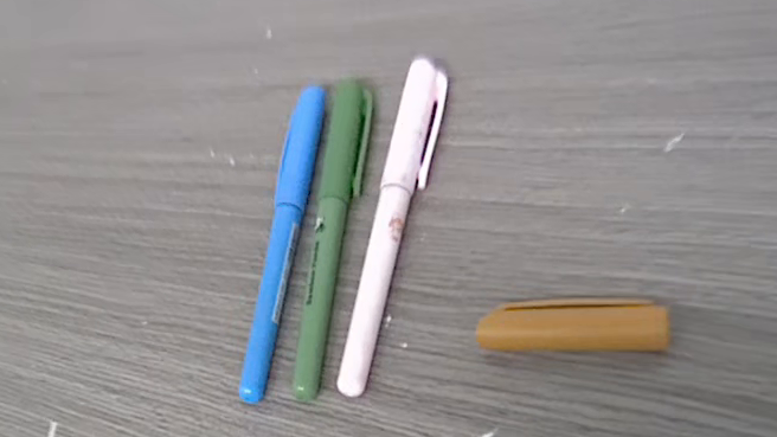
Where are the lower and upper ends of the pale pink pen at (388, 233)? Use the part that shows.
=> (346, 395) and (433, 60)
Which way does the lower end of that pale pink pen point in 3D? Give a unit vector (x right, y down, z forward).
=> x=-0.23, y=0.85, z=-0.48
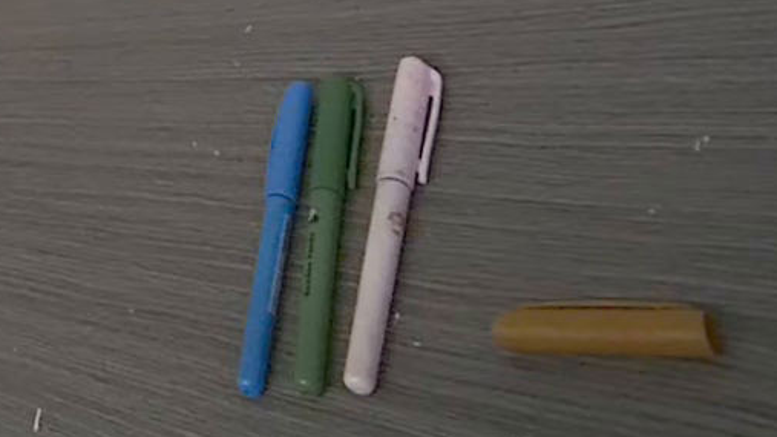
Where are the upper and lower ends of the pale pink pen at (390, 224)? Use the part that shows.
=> (424, 59) and (354, 394)
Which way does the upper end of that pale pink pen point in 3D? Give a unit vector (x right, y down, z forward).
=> x=0.22, y=-0.85, z=0.47
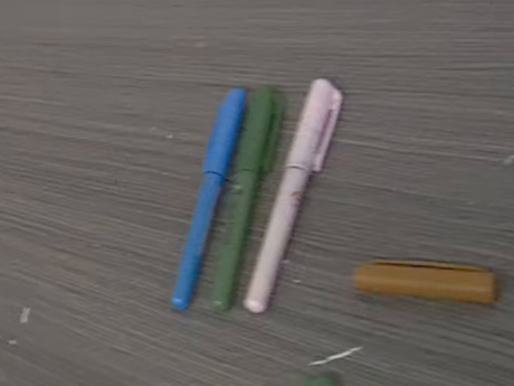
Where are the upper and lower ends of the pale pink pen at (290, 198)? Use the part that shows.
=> (331, 81) and (250, 311)
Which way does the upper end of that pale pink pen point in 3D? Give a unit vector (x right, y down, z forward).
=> x=0.31, y=-0.84, z=0.45
